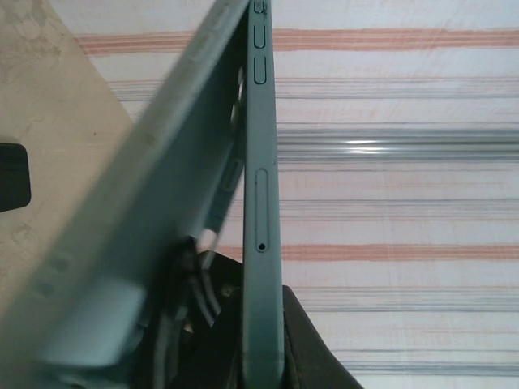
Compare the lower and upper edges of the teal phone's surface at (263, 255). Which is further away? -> Upper.
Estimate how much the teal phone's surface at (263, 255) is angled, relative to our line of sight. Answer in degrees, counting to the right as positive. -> 1
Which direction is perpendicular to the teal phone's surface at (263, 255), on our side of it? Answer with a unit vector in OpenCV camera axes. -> (0.01, -0.44, -0.90)
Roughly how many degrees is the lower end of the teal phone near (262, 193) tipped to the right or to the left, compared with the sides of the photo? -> Right by 1°.
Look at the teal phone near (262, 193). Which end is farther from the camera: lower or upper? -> Upper.
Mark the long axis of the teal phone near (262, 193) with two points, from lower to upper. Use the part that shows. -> (264, 388) and (260, 0)
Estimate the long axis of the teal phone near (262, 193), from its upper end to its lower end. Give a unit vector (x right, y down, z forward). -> (0.01, 0.90, -0.44)
